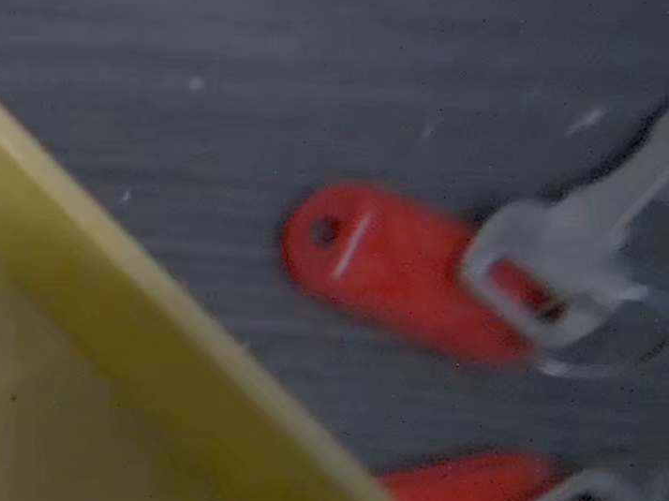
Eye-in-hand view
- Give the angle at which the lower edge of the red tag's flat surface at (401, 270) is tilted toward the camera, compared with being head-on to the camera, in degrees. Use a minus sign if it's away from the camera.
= 3
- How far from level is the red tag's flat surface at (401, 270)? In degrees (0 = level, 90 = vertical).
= 1 degree
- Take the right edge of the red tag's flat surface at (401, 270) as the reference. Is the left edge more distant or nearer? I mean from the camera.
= nearer
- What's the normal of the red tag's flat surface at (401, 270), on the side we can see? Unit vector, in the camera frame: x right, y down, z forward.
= (0.55, -0.06, -0.83)
